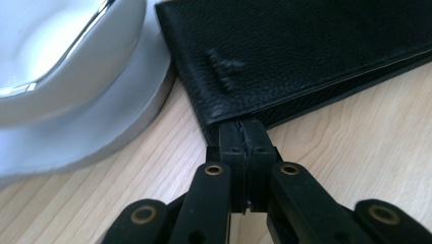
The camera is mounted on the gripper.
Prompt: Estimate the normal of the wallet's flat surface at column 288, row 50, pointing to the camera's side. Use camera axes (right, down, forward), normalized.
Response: x=-0.01, y=-0.38, z=-0.92

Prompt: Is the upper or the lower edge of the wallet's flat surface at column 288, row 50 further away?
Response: upper

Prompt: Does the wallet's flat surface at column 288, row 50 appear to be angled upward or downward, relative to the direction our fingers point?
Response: up

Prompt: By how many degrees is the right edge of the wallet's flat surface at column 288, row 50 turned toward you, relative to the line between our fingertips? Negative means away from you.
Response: 1

